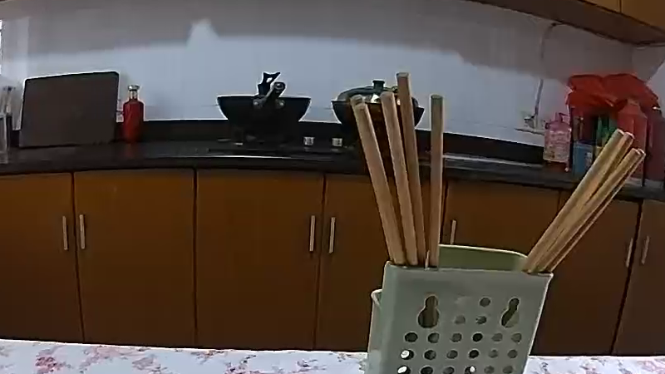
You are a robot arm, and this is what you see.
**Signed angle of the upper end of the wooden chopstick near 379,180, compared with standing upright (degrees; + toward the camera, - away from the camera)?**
28

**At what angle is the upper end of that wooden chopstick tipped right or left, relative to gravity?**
left by 18 deg

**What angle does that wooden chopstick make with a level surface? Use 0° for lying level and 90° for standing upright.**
58 deg

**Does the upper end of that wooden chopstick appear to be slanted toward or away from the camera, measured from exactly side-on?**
toward

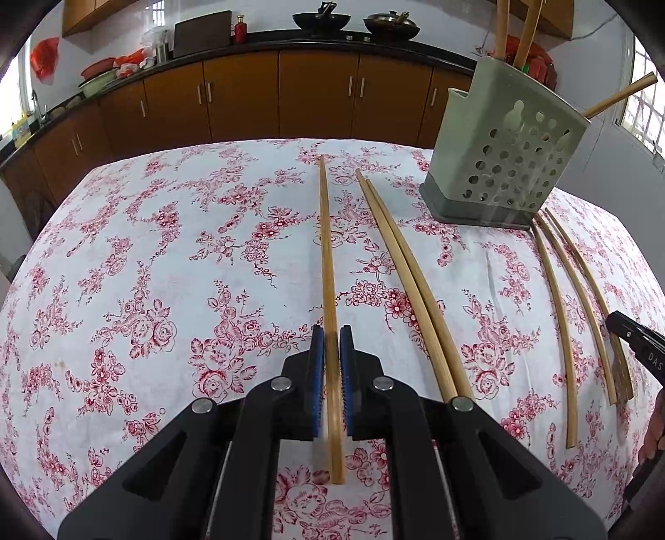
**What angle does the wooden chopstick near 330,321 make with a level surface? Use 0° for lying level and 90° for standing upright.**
0 deg

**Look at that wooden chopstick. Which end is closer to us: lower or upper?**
lower

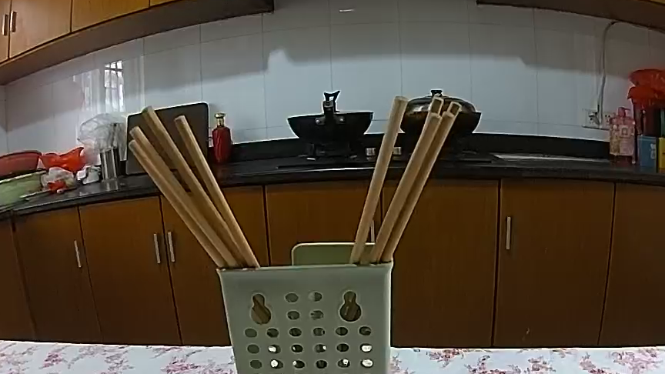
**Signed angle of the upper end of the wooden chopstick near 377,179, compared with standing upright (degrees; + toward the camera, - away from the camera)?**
24

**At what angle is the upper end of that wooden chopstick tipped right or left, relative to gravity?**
right by 16 deg

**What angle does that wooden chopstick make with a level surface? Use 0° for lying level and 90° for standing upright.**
62 deg

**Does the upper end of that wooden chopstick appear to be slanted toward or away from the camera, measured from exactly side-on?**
toward

